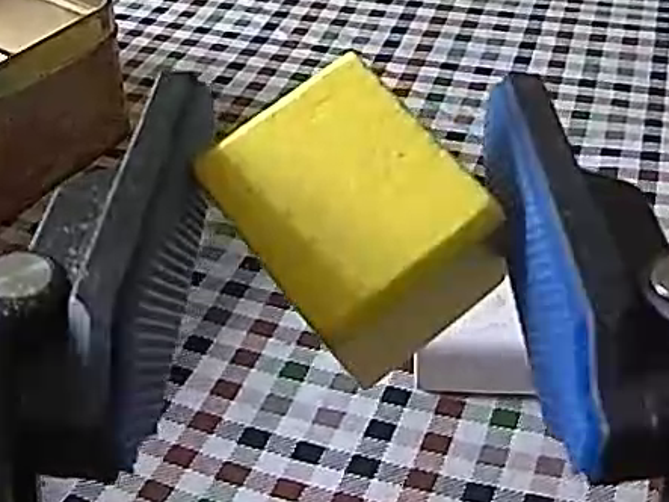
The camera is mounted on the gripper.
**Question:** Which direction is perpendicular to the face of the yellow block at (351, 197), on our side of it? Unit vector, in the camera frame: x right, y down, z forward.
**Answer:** x=-0.14, y=-0.29, z=-0.95

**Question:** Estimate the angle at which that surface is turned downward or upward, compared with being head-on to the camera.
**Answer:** Upward by 20 degrees

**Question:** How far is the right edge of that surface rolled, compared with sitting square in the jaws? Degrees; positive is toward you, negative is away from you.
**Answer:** 8

